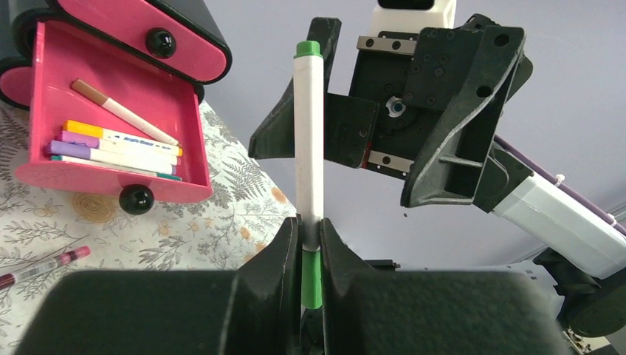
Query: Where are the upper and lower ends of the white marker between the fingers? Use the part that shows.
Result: (x=308, y=41) and (x=311, y=251)
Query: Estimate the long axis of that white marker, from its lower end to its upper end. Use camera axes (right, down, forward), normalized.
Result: (-0.02, -0.99, -0.14)
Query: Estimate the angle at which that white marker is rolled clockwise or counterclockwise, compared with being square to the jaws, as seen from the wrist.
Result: 1° counterclockwise
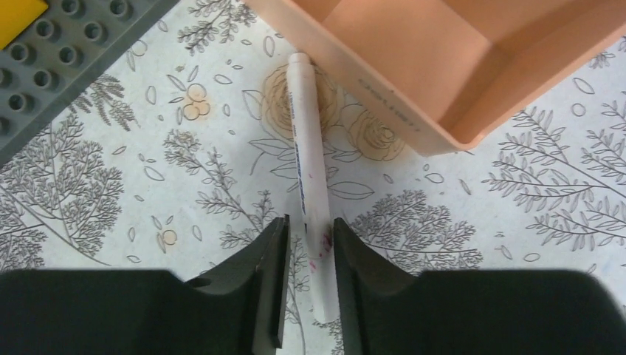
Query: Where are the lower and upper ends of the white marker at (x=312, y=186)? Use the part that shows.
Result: (x=329, y=321) and (x=296, y=53)
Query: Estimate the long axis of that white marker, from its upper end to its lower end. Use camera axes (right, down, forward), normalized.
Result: (0.12, 0.99, 0.03)
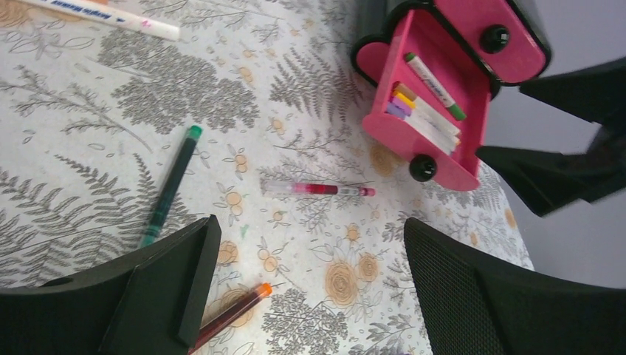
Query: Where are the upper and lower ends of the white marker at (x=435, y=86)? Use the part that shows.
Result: (x=407, y=53) and (x=463, y=120)
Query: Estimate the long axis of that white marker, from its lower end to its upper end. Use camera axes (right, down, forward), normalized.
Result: (-0.73, -0.56, -0.40)
